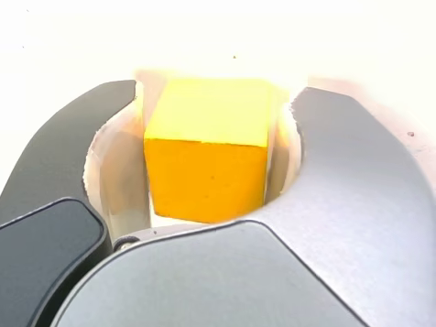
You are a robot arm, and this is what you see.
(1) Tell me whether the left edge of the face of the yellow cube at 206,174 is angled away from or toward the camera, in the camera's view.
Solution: away
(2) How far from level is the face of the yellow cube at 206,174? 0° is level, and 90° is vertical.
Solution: 4 deg
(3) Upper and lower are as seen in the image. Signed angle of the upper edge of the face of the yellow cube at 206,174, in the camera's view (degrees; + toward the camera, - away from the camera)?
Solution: 40
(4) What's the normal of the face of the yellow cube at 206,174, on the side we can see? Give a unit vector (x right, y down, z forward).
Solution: (-0.11, 0.62, -0.78)
